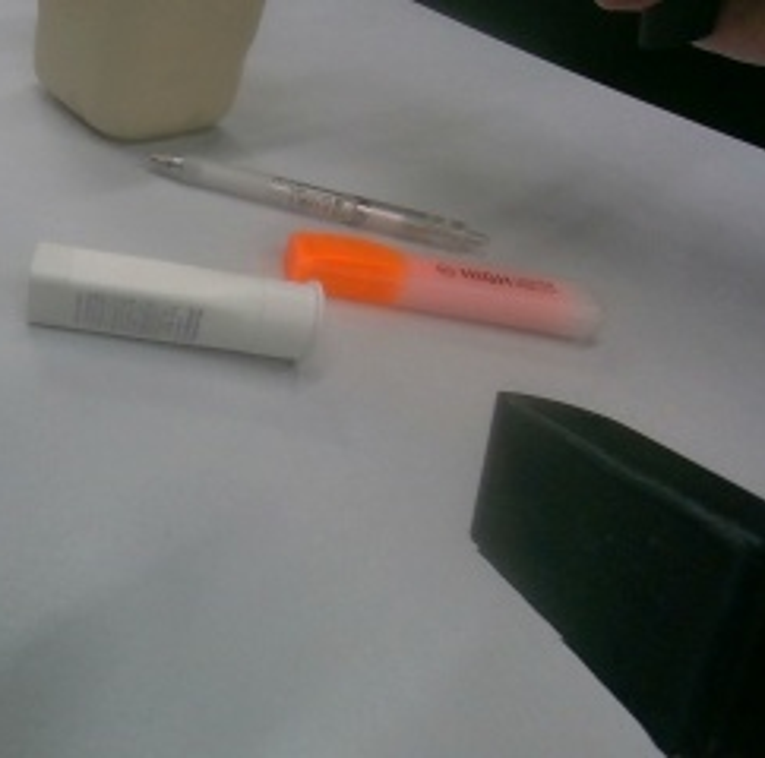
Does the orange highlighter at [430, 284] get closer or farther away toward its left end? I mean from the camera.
closer
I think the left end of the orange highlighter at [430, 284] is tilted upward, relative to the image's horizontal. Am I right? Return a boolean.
true
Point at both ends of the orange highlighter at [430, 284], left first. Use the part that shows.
[285, 254] and [600, 318]
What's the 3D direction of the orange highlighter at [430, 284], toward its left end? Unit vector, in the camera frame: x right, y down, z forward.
(-0.90, -0.19, -0.40)
